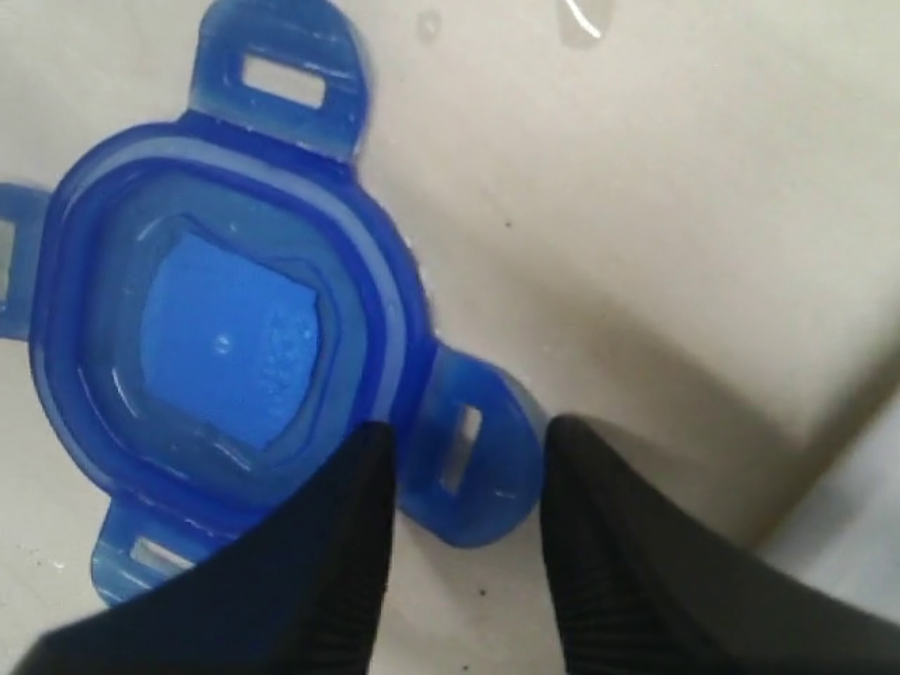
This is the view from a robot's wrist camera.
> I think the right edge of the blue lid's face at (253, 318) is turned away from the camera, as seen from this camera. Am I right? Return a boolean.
False
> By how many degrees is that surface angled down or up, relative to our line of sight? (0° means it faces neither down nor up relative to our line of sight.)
13° down
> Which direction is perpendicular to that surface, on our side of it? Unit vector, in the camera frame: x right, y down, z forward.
[-0.26, 0.22, -0.94]
